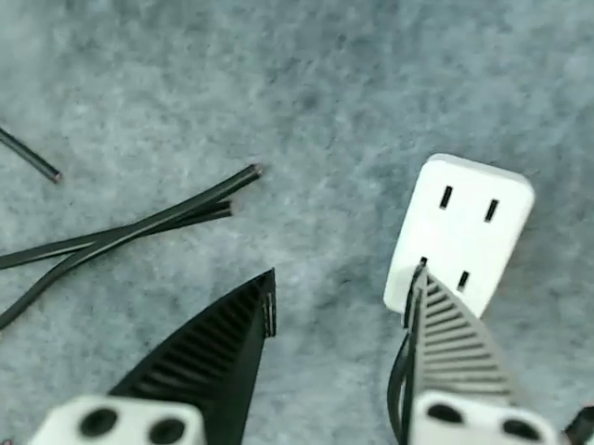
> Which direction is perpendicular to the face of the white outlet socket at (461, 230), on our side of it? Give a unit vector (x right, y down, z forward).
[-0.34, 0.30, -0.89]
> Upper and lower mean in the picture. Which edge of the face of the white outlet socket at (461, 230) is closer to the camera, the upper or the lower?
upper
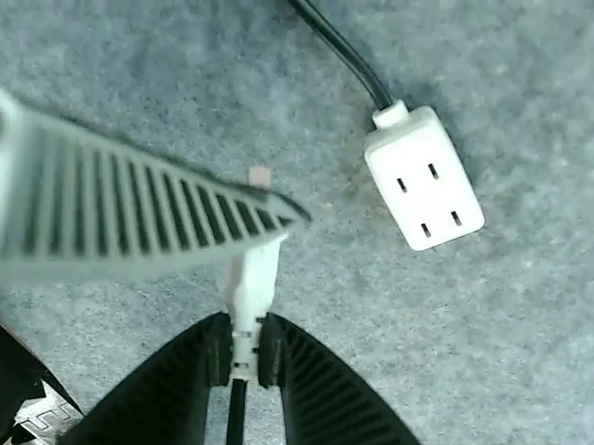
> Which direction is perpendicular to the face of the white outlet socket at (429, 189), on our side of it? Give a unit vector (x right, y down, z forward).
[-0.09, 0.45, -0.89]
